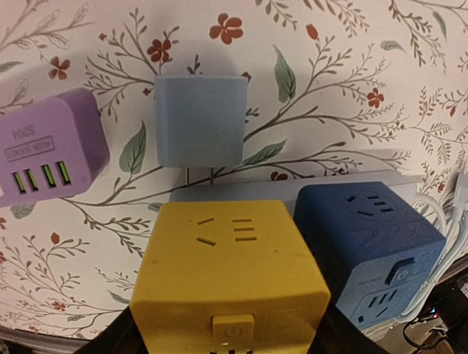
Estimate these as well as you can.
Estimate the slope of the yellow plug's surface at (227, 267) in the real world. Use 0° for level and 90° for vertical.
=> 89 degrees
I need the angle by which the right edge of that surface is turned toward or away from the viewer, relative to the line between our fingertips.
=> 0 degrees
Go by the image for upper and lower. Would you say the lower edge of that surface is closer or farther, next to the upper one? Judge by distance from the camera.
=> Closer
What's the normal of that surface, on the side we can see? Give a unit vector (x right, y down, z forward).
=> x=0.00, y=-0.89, z=-0.46
